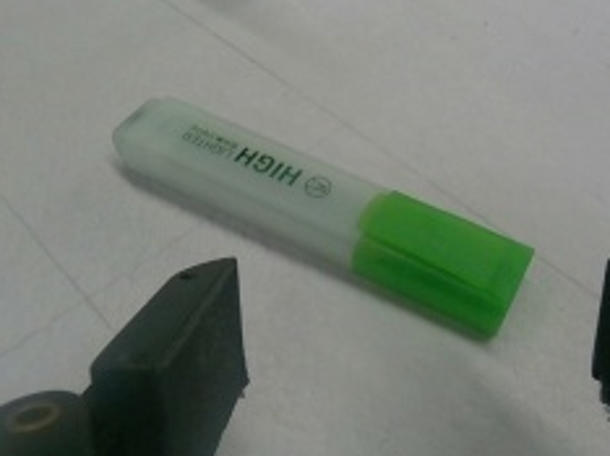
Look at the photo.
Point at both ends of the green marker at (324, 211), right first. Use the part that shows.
(513, 296) and (119, 119)
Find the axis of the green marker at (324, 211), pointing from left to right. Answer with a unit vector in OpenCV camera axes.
(0.84, 0.39, -0.37)
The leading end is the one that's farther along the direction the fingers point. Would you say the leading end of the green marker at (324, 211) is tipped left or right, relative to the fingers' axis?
left
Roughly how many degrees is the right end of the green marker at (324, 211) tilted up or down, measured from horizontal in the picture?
down by 24 degrees
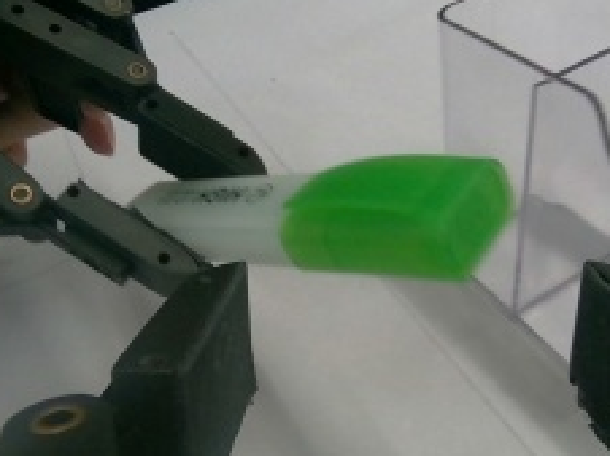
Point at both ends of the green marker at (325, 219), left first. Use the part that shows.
(134, 221) and (511, 219)
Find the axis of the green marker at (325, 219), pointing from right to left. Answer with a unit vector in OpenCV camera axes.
(-0.71, 0.00, 0.71)
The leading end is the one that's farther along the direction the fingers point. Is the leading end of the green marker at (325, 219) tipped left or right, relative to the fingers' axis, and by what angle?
left by 51 degrees
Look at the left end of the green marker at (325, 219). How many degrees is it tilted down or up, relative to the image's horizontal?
0 degrees
